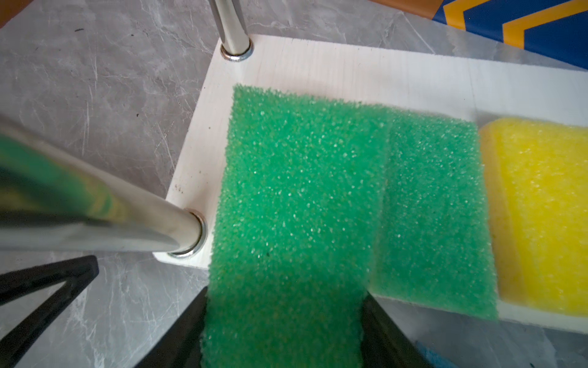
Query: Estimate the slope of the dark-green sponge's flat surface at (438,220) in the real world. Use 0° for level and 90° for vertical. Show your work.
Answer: Normal (right, down, forward): [0.01, -0.31, -0.95]
Up: [0.03, -0.31, -0.95]
Result: 1 degree
